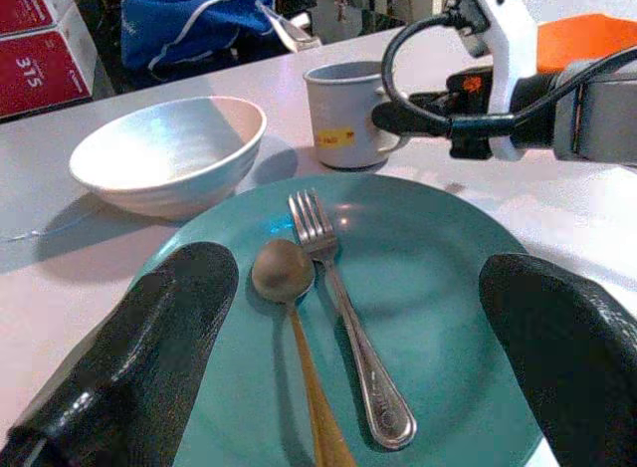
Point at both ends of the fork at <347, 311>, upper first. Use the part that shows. <299, 191> and <402, 447>
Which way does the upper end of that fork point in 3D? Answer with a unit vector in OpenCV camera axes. (-0.26, -0.62, 0.74)
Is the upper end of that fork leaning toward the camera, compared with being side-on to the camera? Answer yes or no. no
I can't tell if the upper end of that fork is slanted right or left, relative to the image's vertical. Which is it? left
